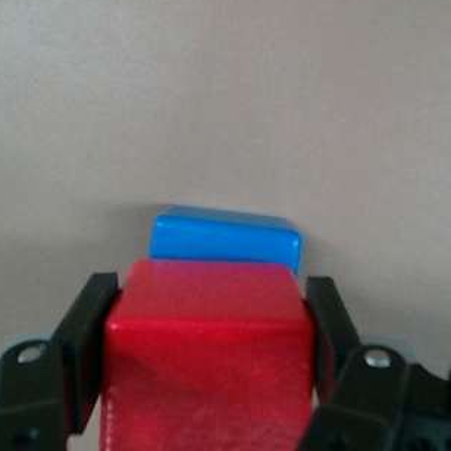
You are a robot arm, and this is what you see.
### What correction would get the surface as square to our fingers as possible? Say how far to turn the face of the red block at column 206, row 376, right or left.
turn it 4° left

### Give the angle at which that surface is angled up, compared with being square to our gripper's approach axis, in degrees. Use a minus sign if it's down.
6

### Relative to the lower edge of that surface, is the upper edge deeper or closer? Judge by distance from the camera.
closer

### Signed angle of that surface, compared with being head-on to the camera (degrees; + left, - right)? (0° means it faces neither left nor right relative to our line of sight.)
0

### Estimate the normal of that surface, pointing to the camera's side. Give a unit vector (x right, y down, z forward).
[0.03, 0.22, -0.97]

